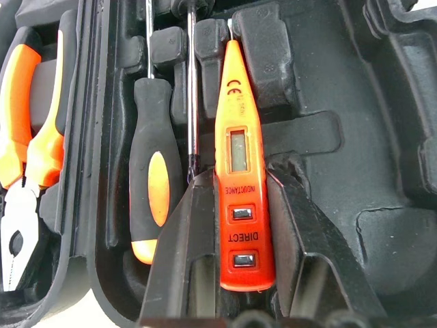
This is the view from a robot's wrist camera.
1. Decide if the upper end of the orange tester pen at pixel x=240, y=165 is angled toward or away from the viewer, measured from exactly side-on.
away from the viewer
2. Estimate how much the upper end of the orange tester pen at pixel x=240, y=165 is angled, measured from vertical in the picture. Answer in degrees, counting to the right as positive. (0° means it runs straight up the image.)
-4
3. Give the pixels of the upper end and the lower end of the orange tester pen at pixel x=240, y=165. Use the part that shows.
x=231, y=40 and x=249, y=291
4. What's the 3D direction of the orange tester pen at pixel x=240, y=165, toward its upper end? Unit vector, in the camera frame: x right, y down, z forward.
(-0.03, -0.89, 0.45)
